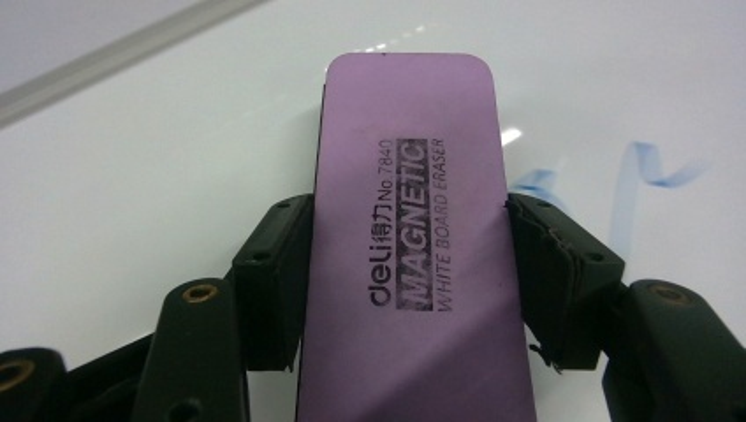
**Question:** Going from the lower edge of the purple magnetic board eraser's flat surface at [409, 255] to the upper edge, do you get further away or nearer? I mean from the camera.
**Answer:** Further away

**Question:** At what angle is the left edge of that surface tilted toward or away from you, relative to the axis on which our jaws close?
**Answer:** 0 deg

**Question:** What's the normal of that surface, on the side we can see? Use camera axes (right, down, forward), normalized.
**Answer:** (-0.01, -0.36, -0.93)

